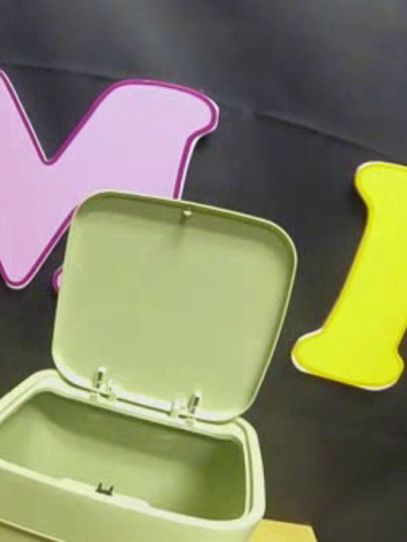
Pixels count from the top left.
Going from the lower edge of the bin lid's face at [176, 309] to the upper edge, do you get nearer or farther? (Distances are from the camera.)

nearer

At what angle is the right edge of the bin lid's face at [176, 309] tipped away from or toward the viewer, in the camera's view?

toward by 4°

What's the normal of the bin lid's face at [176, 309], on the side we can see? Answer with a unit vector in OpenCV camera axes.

[-0.02, 0.13, -0.99]

